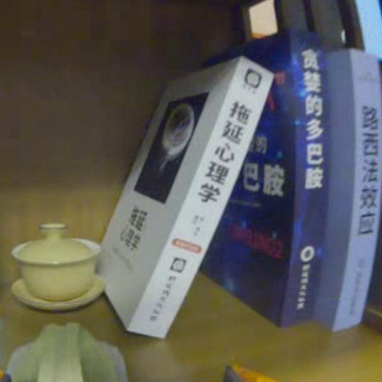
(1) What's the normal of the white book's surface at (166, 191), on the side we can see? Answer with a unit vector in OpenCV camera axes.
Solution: [-0.84, -0.33, -0.43]
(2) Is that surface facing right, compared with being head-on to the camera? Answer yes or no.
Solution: no
